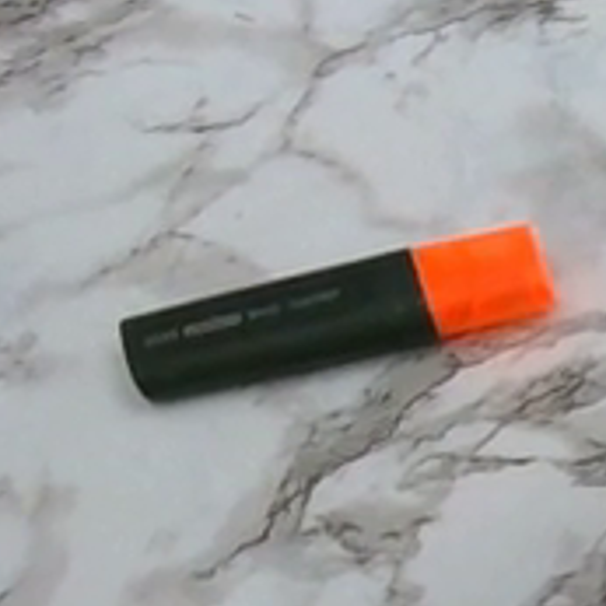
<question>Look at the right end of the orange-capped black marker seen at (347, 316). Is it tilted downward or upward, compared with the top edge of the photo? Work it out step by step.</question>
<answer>Ends: right (546, 268); left (130, 368)
Result: upward</answer>
